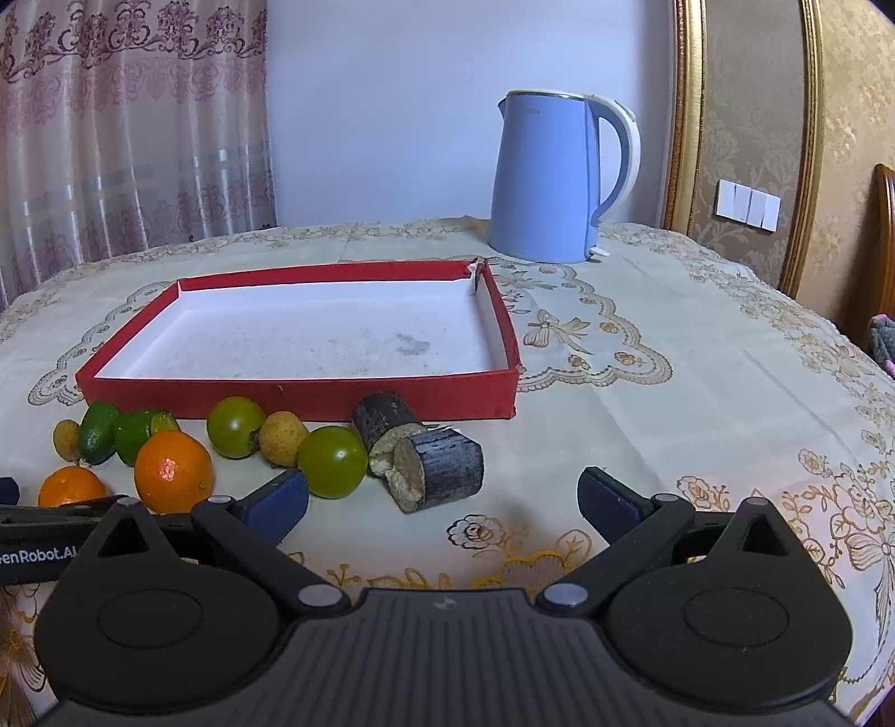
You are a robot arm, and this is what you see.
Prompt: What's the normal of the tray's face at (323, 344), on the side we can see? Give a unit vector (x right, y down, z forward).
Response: (0.03, -0.83, -0.56)

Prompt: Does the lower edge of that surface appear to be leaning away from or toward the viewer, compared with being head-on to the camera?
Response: Toward.

